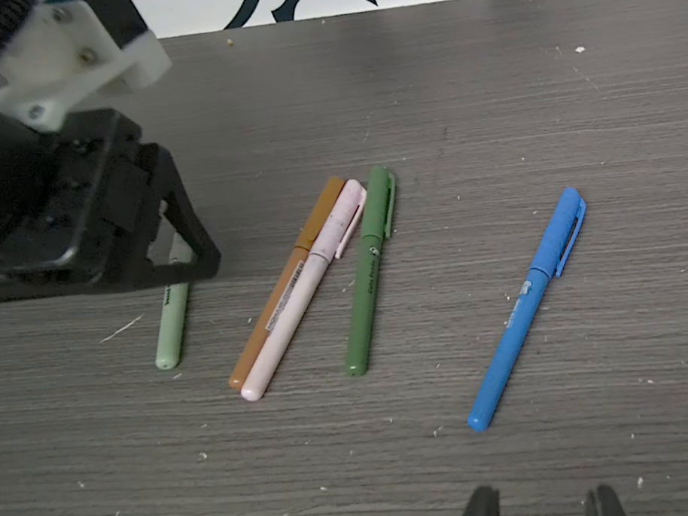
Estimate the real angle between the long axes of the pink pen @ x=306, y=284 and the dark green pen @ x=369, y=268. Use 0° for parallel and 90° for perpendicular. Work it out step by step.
Ends: upper x=362, y=183; lower x=244, y=398
Axis, lower to upper (right, down, forward): (0.40, -0.80, 0.44)
Other ends: upper x=383, y=167; lower x=354, y=375
Other axis, lower to upper: (0.13, -0.80, 0.58)
Result: 17°
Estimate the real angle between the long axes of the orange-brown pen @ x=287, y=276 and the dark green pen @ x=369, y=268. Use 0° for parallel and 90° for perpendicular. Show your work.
Ends: upper x=337, y=177; lower x=232, y=388
Axis, lower to upper (right, down, forward): (0.35, -0.82, 0.46)
Other ends: upper x=383, y=167; lower x=354, y=375
Other axis, lower to upper: (0.13, -0.80, 0.58)
Result: 14°
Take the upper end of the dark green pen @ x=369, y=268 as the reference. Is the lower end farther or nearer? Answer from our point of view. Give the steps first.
Ends: lower x=354, y=375; upper x=383, y=167
Axis, upper to lower (right, down, forward): (-0.13, 0.80, -0.58)
Result: Nearer
